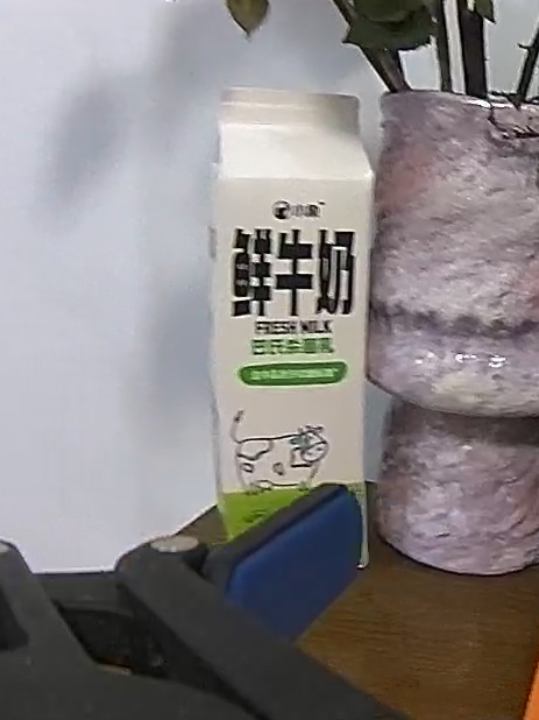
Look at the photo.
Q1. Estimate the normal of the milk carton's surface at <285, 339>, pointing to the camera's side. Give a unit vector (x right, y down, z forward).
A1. [0.12, 0.27, -0.96]

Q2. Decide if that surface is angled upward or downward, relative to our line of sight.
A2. downward

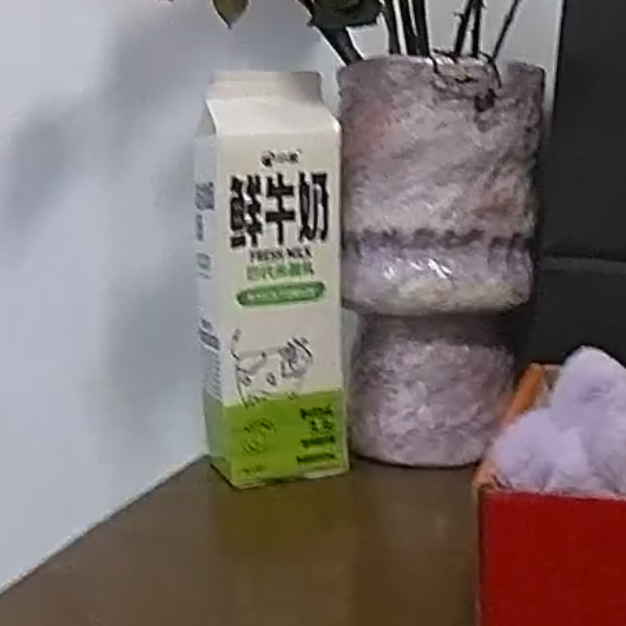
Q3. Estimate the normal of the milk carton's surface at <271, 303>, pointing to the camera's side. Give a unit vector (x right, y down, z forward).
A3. [0.27, 0.10, -0.96]

